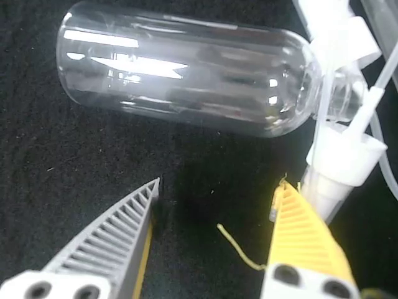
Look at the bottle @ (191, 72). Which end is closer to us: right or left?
right
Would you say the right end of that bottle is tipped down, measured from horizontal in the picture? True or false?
true
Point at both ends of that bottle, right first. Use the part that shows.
(319, 94) and (56, 48)
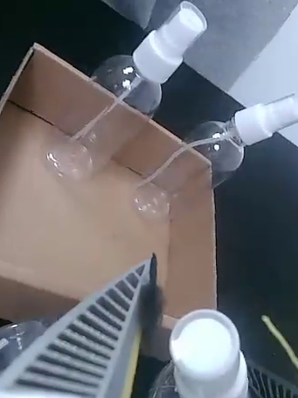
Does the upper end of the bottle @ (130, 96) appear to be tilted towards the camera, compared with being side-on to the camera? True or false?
true
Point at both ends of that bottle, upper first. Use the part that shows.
(194, 6) and (70, 182)
